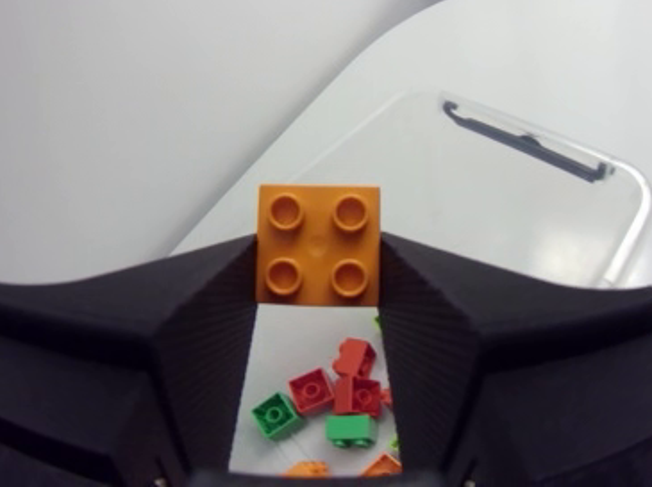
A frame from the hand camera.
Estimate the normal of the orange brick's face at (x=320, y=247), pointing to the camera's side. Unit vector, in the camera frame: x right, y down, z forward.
x=-0.01, y=-0.06, z=-1.00
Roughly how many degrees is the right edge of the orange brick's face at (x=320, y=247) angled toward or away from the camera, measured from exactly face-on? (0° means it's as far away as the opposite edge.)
1 deg toward.
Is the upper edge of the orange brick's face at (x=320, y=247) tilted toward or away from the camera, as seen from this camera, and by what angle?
3 deg away.
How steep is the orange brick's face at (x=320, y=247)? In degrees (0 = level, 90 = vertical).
37 deg.
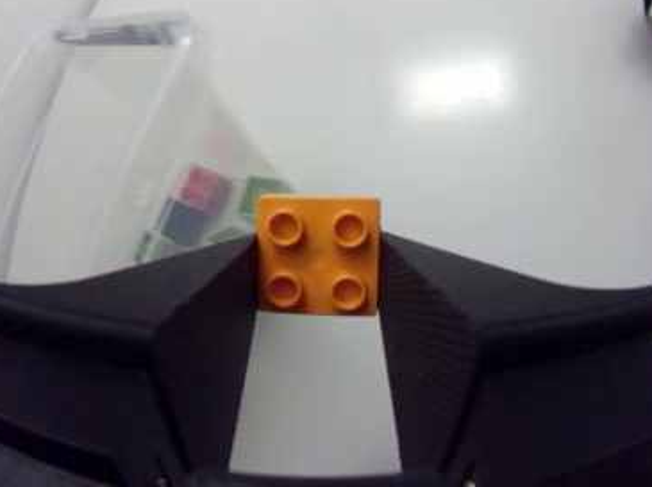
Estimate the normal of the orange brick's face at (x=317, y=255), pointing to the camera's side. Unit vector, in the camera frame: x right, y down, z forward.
x=-0.01, y=0.11, z=-0.99
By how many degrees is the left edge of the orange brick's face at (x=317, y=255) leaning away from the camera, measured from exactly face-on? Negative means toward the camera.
2
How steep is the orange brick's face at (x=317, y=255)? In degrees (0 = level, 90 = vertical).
26 deg.
